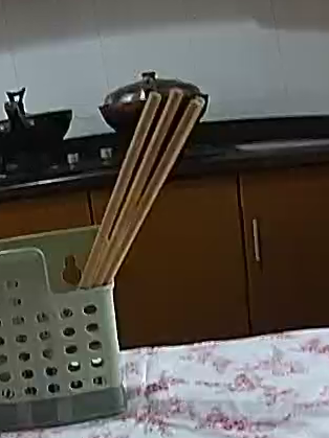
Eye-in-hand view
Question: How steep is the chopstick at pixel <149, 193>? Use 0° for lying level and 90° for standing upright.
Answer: 55°

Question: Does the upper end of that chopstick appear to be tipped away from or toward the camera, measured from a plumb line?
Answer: Toward

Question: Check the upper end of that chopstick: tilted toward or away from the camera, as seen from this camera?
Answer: Toward

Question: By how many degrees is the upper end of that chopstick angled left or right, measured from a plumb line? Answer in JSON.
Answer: {"direction": "right", "degrees": 33}

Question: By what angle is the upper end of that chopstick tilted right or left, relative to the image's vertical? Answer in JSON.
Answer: {"direction": "right", "degrees": 28}

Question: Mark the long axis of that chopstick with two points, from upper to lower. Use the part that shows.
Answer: <201, 97> and <98, 289>

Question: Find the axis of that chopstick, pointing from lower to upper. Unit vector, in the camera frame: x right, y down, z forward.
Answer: (0.46, -0.83, -0.31)

